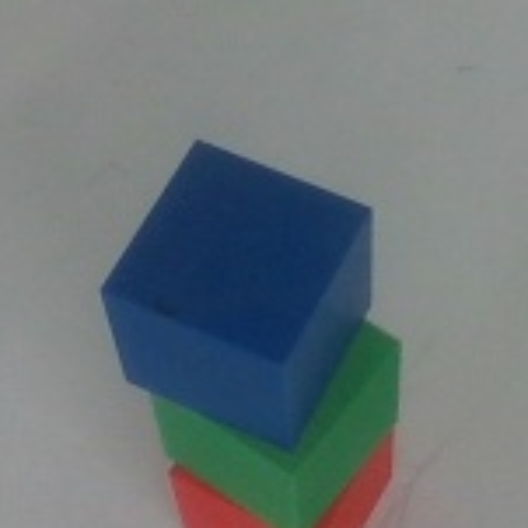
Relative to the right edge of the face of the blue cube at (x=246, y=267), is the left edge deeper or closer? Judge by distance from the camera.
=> Deeper.
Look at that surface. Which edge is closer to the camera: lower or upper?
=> Lower.
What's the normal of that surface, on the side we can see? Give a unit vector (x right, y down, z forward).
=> [-0.11, -0.52, -0.85]
